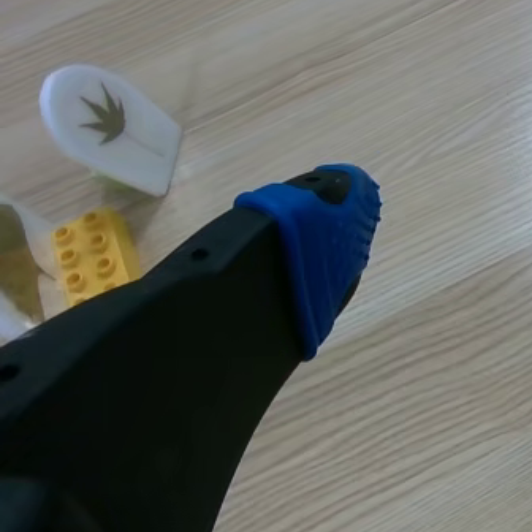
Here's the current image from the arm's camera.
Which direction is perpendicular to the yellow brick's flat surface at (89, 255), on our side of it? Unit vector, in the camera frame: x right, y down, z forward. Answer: (-0.33, -0.37, -0.87)
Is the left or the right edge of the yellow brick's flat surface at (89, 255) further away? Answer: the left edge
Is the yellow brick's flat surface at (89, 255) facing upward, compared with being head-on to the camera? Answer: yes
